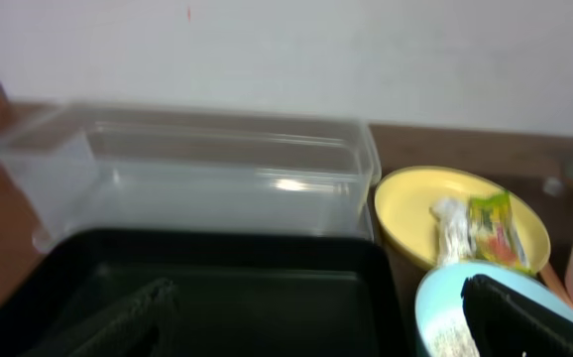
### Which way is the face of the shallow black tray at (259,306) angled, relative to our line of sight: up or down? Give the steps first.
Normal (right, down, forward): (0.01, -0.83, -0.55)
Result: Up.

